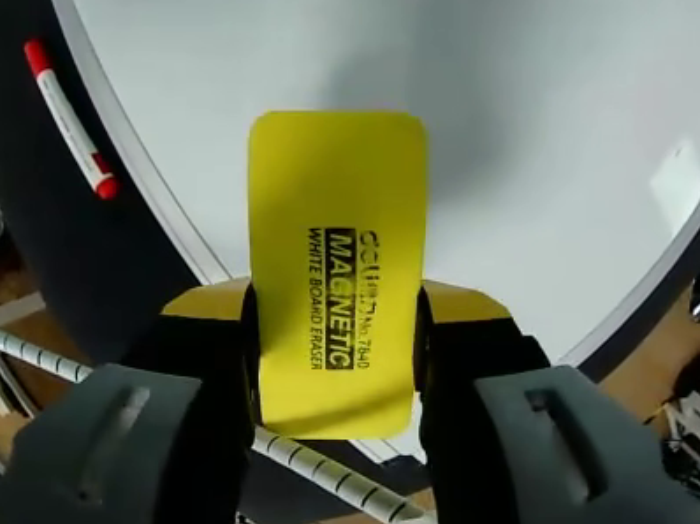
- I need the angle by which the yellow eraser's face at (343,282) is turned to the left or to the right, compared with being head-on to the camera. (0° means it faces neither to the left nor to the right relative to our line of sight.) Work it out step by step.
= Normal (right, down, forward): (0.05, 0.25, -0.97)
Result: to the right by 2°
